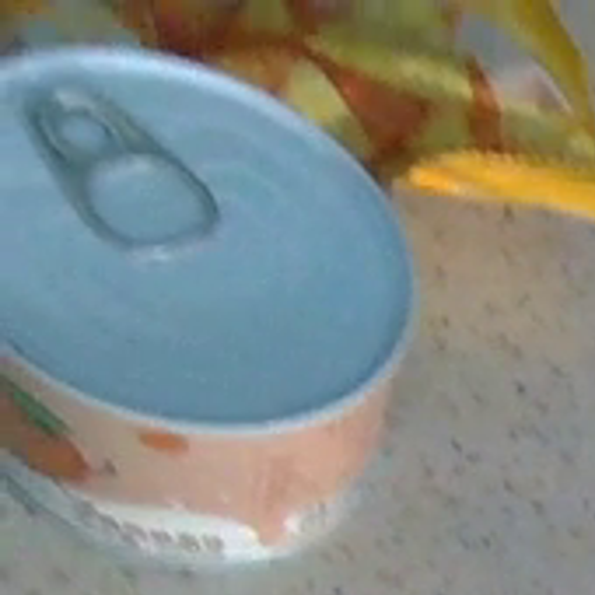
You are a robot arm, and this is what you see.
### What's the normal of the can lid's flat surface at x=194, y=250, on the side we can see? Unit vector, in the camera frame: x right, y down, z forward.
x=0.11, y=-0.52, z=-0.85

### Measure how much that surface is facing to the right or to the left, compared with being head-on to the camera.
5 degrees right.

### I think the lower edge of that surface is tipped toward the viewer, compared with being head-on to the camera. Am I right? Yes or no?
Yes.

